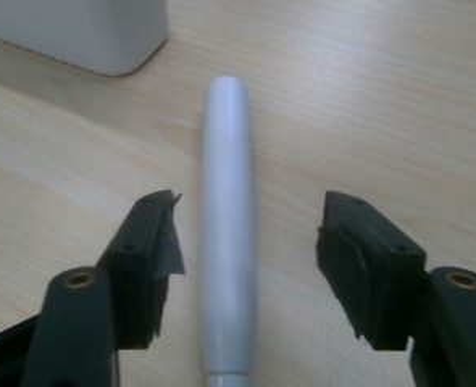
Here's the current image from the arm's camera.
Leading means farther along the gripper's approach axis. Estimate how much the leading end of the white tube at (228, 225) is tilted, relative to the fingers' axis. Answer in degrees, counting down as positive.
-42
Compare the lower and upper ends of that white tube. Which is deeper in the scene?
the upper end
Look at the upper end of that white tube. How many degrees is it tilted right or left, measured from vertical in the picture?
0 deg
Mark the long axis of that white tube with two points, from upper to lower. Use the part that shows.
(228, 76) and (227, 386)
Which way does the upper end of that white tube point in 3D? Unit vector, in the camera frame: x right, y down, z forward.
(-0.01, -0.86, 0.50)
